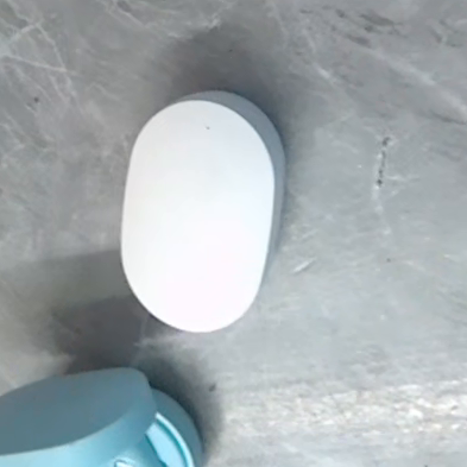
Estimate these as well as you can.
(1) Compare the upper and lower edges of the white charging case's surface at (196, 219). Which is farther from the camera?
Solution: Lower
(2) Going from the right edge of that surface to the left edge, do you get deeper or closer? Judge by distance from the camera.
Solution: Deeper
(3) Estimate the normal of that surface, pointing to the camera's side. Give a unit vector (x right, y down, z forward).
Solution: x=-0.25, y=0.30, z=-0.92
